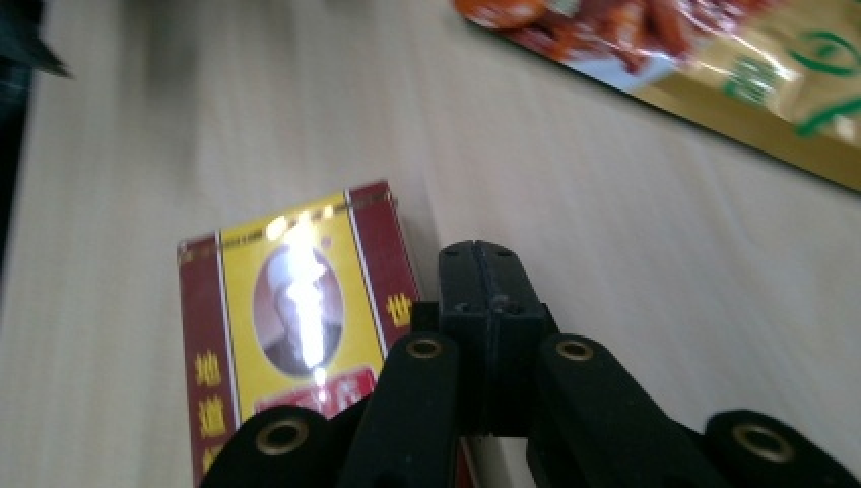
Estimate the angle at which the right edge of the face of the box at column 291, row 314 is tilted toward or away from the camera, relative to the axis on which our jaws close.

7° toward

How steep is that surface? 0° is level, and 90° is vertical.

2°

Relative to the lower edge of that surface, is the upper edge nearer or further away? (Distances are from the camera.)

further away

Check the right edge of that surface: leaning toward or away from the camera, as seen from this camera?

toward

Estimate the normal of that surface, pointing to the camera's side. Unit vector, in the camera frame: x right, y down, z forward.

x=-0.11, y=-0.36, z=-0.93

